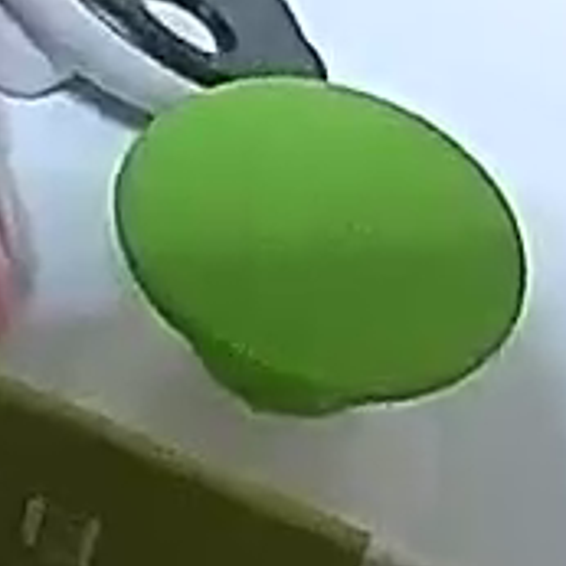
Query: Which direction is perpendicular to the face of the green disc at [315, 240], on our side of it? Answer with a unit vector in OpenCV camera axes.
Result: (0.21, -0.65, -0.73)
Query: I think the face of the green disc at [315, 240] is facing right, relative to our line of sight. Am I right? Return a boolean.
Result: true
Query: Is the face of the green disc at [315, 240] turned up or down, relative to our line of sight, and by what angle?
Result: 43 deg up
